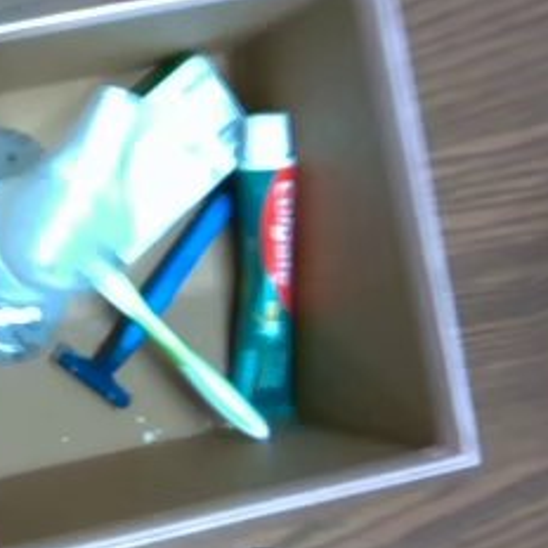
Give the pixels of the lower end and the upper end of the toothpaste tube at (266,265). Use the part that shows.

(262,414) and (268,113)

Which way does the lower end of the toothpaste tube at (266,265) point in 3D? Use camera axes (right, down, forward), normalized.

[-0.01, 0.97, 0.23]

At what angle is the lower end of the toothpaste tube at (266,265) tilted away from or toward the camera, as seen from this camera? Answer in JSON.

{"direction": "away", "degrees": 13}

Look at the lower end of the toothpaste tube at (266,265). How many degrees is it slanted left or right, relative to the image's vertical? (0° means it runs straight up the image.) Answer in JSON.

{"direction": "left", "degrees": 1}

